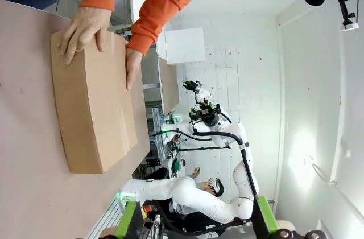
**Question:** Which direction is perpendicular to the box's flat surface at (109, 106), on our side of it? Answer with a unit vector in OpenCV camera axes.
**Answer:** (0.99, -0.04, -0.13)

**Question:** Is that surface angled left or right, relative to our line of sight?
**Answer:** Right

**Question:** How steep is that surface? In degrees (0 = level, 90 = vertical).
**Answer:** 2 deg

